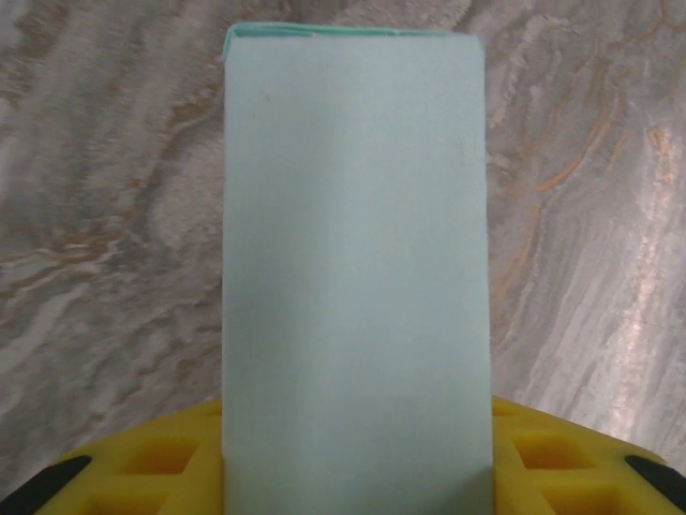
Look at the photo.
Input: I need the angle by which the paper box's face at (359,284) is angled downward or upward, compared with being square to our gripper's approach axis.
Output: 28° upward
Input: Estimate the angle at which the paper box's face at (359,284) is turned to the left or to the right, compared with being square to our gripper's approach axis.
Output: 1° to the right
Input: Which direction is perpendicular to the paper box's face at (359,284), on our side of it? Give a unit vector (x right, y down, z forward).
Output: x=-0.01, y=-0.04, z=-1.00
